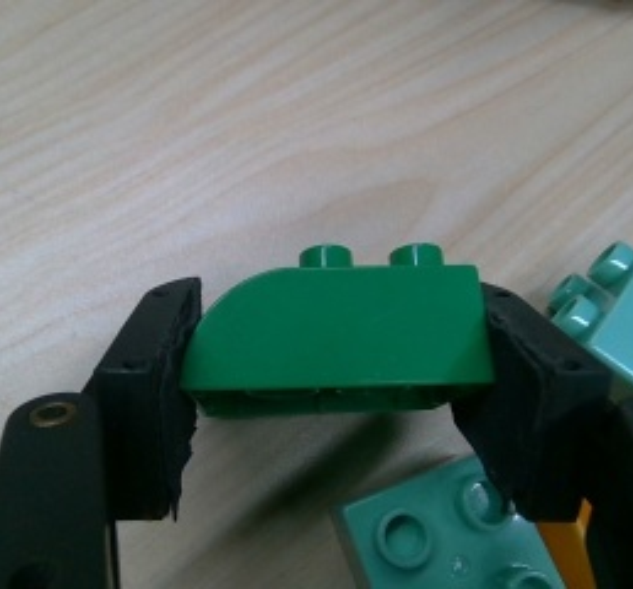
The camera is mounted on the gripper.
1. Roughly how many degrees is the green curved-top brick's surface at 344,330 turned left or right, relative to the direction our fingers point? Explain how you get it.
Normal (right, down, forward): x=0.02, y=-0.37, z=-0.93
Fingers: x=-0.07, y=-0.30, z=0.95
Result: left by 3°
